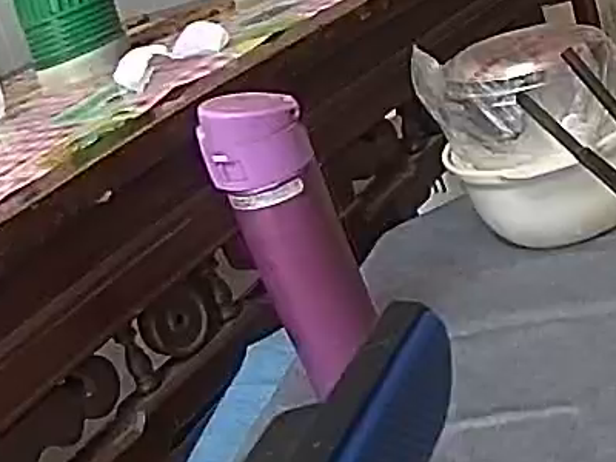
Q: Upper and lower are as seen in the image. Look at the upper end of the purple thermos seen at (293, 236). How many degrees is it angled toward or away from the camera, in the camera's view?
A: 22 degrees toward
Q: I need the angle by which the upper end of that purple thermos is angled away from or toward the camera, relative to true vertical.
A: 3 degrees toward
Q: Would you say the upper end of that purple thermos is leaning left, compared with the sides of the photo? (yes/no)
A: Yes
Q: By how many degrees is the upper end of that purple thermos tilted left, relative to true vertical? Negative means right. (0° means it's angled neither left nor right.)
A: 0
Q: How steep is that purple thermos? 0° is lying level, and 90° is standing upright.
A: 87 degrees
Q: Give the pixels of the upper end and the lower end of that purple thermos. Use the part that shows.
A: (235, 88) and (360, 380)
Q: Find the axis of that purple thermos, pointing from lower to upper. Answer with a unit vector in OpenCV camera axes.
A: x=-0.36, y=-0.86, z=-0.37
